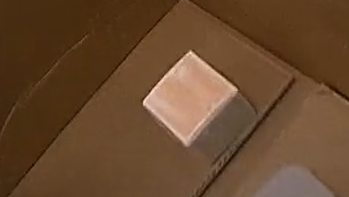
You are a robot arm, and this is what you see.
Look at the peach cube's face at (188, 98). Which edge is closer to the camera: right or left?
right
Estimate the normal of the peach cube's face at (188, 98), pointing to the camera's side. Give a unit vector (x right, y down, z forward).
x=-0.40, y=-0.40, z=-0.82
